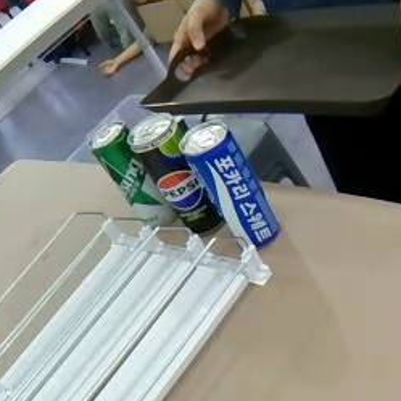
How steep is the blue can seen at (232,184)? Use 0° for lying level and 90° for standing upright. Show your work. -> Ends: lower (265,245); upper (198,124)
Axis, upper to lower (right, down, forward): (0.45, 0.77, 0.45)
Up: (-0.44, -0.72, -0.54)
Result: 84 degrees
